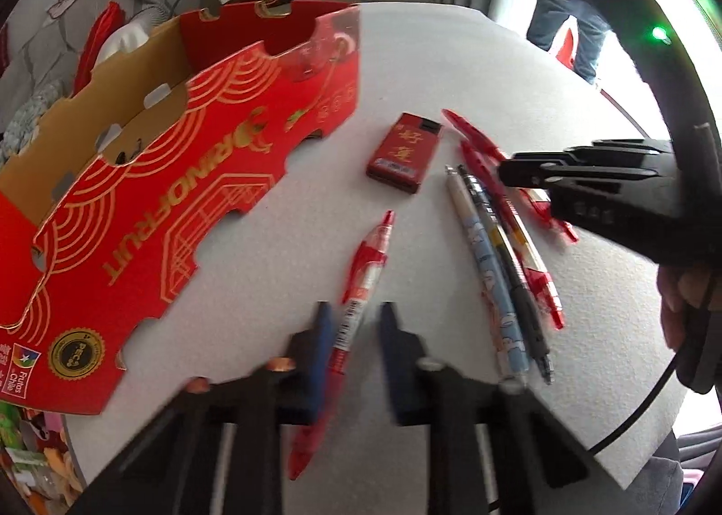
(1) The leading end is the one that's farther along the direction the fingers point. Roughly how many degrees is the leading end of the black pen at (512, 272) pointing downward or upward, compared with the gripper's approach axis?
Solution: Up by 46 degrees
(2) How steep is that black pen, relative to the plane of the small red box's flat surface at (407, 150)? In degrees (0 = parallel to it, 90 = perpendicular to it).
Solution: 1 degree
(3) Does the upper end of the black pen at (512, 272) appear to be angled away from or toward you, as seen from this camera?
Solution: Away
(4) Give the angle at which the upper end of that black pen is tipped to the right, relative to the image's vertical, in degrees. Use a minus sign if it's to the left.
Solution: -21
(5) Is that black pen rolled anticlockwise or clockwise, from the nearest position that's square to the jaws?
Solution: Anticlockwise
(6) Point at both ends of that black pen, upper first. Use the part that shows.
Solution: (462, 164) and (546, 385)
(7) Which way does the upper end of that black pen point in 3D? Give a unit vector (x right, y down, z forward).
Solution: (-0.19, -0.89, 0.43)
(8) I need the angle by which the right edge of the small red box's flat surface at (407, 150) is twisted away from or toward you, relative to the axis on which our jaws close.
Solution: Away by 1 degree
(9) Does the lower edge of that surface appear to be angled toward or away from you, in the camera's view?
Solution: Toward
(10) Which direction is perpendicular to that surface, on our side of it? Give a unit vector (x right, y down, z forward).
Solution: (0.05, -0.42, -0.91)
